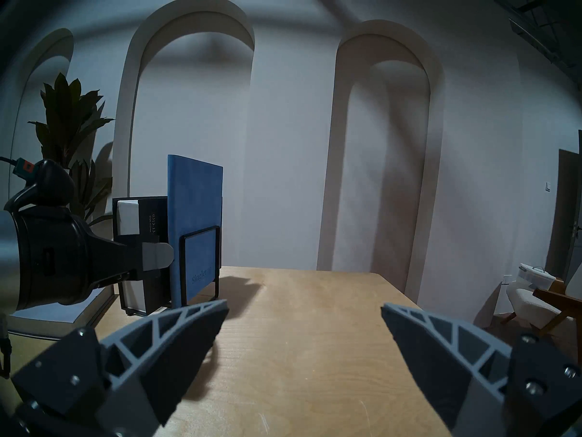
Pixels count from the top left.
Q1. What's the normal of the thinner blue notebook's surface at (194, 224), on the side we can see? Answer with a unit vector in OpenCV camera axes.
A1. (0.99, 0.09, -0.11)

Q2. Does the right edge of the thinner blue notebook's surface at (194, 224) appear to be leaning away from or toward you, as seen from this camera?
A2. Away

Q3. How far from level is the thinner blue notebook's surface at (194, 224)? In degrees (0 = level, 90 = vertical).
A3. 90 degrees

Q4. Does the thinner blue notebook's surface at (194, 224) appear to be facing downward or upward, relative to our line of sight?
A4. Down

